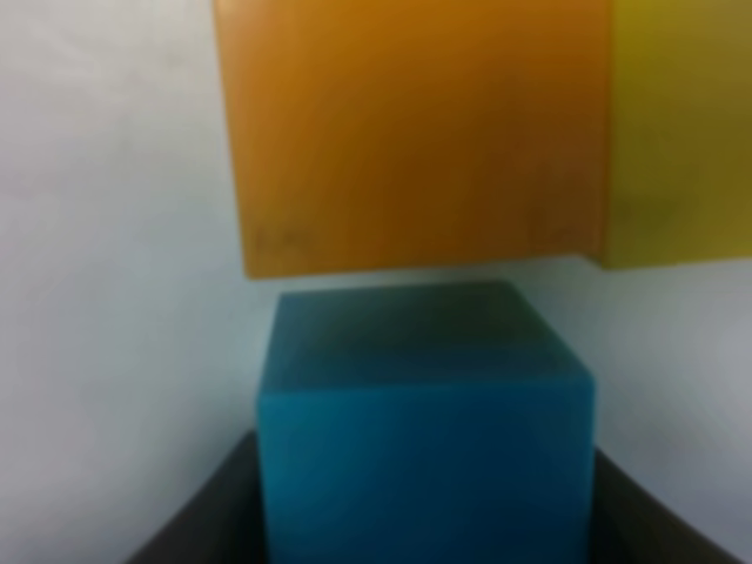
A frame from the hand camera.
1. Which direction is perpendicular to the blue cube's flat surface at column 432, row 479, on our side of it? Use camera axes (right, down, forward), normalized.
(0.05, 0.28, -0.96)
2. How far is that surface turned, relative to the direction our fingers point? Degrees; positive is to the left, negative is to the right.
-1
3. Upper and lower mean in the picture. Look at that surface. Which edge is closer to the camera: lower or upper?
The upper edge.
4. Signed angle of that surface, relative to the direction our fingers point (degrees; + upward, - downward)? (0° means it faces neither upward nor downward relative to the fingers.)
7
